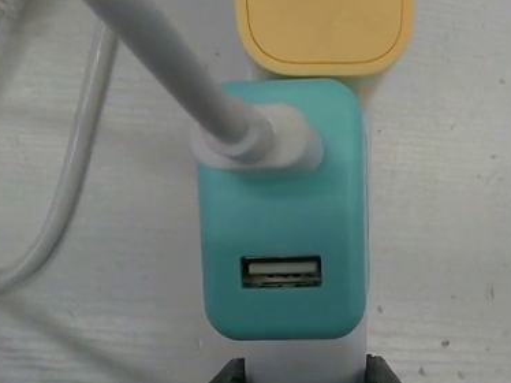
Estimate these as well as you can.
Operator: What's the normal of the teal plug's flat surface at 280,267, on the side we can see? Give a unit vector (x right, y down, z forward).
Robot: (-0.08, 0.09, -0.99)
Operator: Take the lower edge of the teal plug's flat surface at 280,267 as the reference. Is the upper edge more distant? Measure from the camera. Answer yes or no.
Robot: No.
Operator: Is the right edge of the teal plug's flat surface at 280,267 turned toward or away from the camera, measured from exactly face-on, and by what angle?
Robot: 2 degrees toward.
